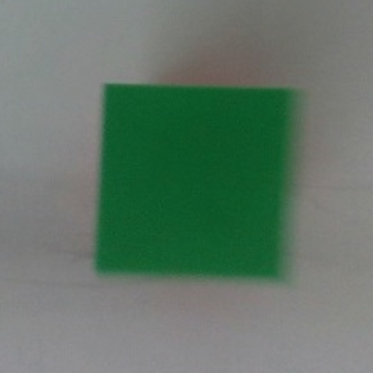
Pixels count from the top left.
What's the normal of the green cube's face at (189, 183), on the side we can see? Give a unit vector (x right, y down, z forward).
(-0.04, 0.02, -1.00)
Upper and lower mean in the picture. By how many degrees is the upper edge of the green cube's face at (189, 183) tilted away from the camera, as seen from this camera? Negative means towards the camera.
-1
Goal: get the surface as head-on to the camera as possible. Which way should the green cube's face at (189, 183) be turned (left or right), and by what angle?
Turn it 2 degrees right.
